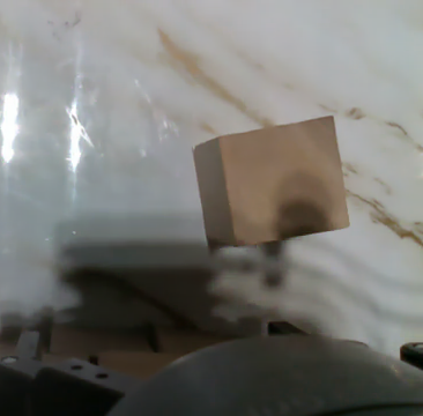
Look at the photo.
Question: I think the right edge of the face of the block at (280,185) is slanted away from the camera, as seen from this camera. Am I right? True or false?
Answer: true

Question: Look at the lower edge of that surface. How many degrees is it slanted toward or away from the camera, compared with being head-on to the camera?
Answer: 0°

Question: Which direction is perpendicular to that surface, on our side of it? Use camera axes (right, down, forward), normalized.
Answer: [0.24, 0.04, -0.97]

